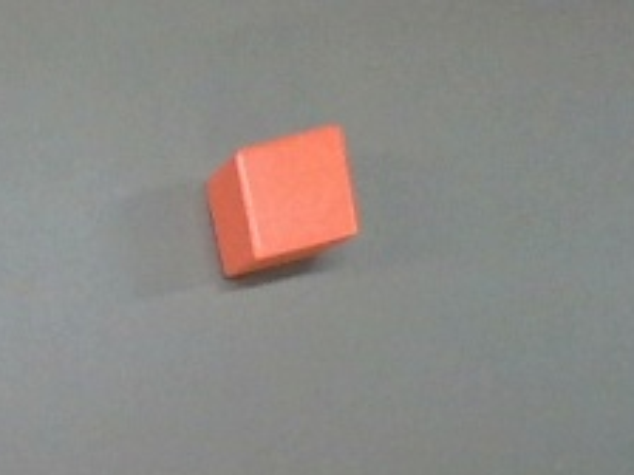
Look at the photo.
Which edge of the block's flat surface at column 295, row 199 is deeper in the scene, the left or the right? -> right
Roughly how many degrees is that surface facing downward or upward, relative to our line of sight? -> up by 12°
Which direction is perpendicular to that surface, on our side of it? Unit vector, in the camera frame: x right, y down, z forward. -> [0.33, -0.17, -0.93]
